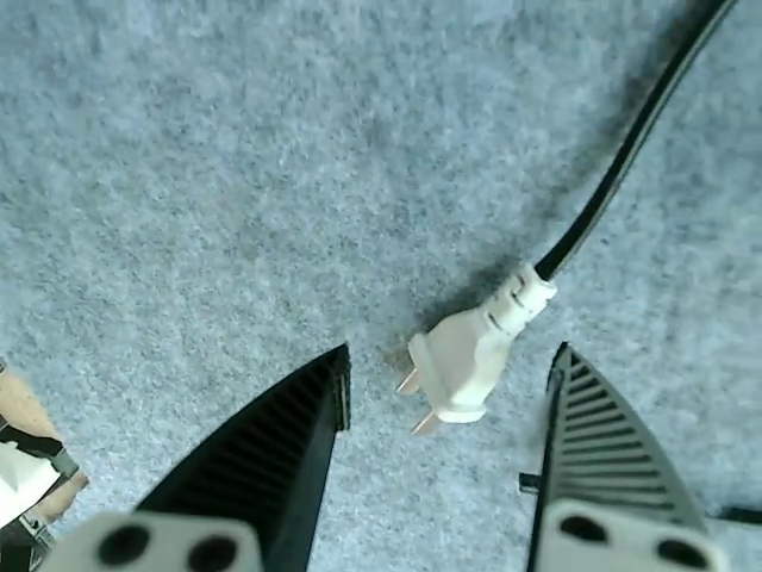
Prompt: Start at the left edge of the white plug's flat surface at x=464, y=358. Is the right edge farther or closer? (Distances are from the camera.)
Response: closer

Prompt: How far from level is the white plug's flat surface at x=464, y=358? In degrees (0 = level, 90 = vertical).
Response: 47 degrees

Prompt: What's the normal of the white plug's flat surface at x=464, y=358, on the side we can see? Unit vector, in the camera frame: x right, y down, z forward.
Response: x=-0.70, y=-0.13, z=-0.70

